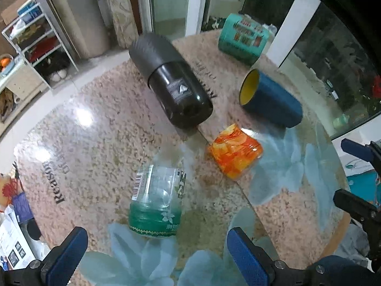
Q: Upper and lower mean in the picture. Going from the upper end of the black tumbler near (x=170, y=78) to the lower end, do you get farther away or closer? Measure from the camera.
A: Closer
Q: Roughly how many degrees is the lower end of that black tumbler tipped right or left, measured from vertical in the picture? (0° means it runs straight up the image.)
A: Right by 34 degrees
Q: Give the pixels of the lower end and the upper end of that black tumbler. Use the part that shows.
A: (x=199, y=124) and (x=138, y=36)
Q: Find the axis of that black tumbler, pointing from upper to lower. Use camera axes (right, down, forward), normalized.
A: [0.45, 0.88, -0.16]
